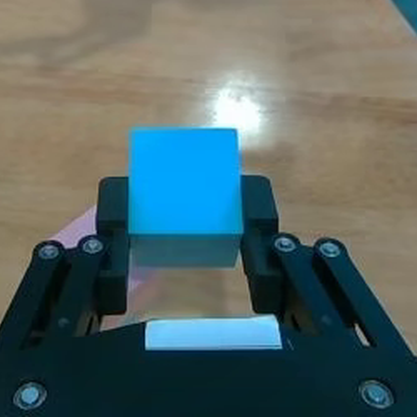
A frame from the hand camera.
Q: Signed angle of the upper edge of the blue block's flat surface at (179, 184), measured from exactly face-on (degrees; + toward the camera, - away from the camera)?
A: -25
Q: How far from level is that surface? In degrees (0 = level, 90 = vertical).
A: 6 deg
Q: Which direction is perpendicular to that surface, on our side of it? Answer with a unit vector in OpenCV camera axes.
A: (0.03, -0.39, -0.92)
